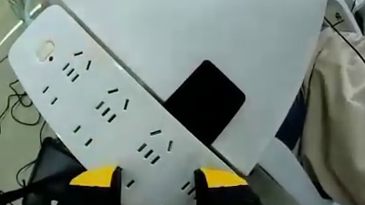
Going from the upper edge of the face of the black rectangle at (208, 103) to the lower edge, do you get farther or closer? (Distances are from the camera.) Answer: closer
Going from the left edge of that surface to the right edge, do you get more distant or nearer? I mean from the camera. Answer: more distant
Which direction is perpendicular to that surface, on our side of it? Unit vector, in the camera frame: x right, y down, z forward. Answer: [0.19, -0.16, -0.97]
